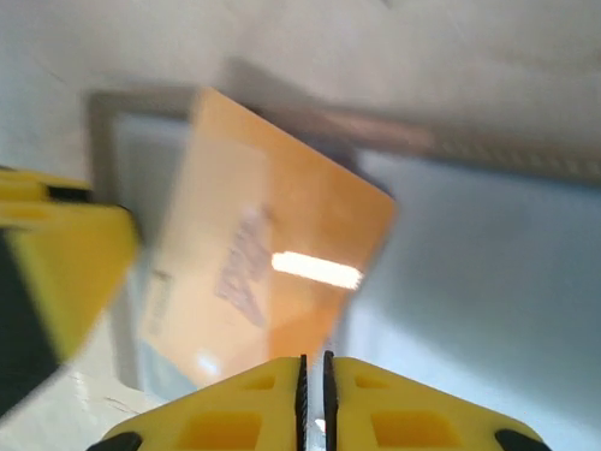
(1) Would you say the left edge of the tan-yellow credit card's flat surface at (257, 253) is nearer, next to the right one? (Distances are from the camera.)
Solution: No.
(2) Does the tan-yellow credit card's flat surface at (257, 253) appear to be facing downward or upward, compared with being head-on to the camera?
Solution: Down.
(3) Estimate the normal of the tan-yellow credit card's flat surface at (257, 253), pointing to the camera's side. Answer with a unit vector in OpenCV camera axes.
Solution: [-0.44, 0.26, -0.86]
